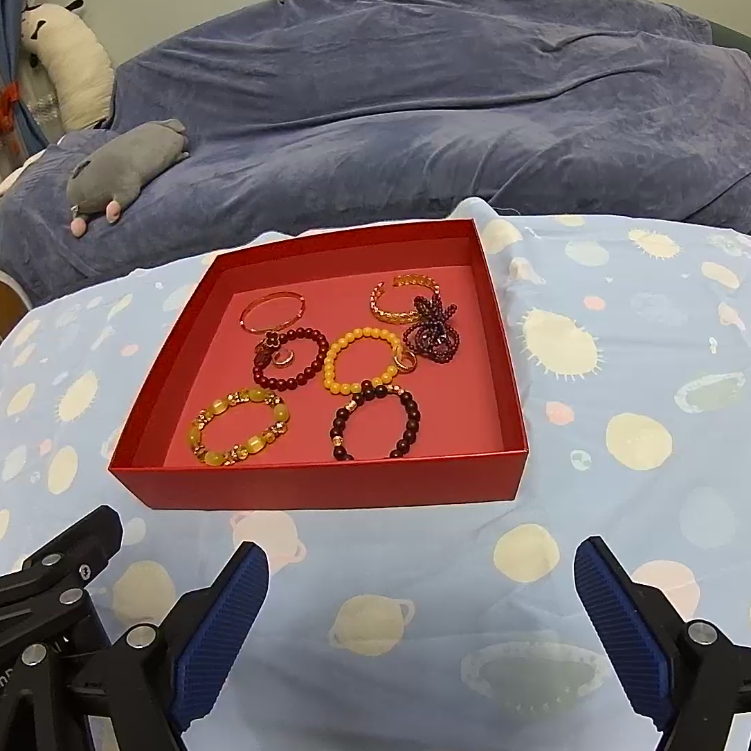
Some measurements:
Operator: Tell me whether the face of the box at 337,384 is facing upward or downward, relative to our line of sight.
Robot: up
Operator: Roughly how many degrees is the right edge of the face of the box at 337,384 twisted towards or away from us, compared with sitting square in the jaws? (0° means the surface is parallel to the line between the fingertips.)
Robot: 4° towards
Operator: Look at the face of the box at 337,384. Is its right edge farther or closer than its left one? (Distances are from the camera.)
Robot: closer
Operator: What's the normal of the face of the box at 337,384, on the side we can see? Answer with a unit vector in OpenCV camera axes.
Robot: [-0.16, -0.68, -0.71]
